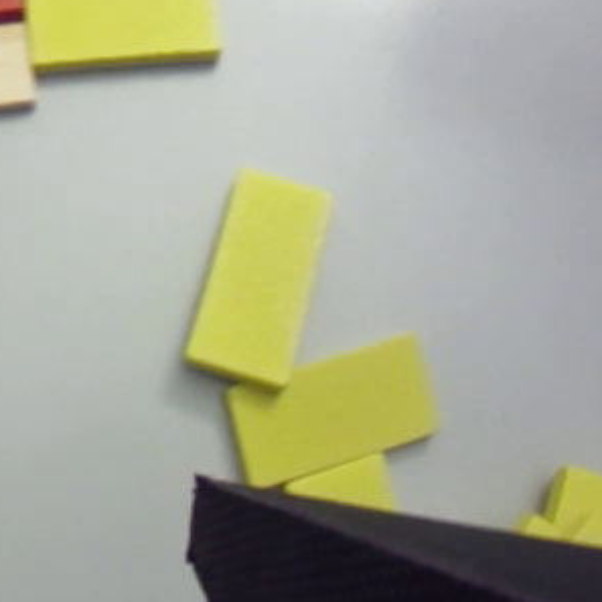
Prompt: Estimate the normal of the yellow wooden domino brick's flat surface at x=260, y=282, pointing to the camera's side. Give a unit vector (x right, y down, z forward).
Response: (0.22, -0.25, -0.94)

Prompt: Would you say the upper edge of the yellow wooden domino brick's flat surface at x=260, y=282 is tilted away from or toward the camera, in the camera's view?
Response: Away from the camera

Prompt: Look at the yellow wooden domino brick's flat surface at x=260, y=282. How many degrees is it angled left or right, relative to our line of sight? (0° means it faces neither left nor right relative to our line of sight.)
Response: Right by 11 degrees

